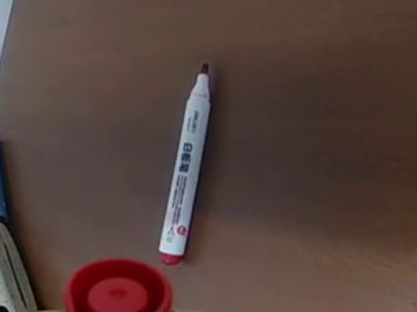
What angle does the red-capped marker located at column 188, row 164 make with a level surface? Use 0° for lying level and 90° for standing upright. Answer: 1 deg
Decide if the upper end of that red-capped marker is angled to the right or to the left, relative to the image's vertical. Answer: right
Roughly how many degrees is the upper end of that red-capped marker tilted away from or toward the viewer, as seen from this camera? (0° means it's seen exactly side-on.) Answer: 1 deg away
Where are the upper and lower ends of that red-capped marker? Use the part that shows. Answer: column 205, row 63 and column 169, row 264
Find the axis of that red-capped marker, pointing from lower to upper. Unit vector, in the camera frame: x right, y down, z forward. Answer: (0.16, -0.99, 0.03)
